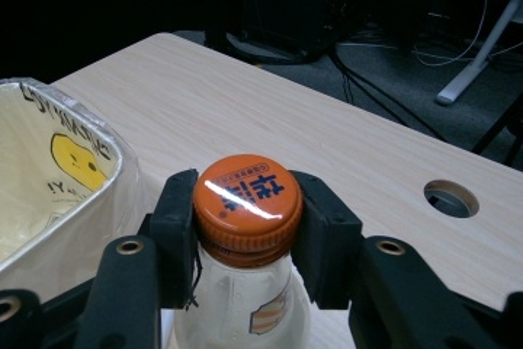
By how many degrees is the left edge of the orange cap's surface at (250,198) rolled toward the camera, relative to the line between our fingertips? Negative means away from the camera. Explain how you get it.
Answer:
Normal (right, down, forward): (0.09, -0.72, -0.68)
Line between the fingertips: (0.99, 0.01, 0.15)
Result: -1
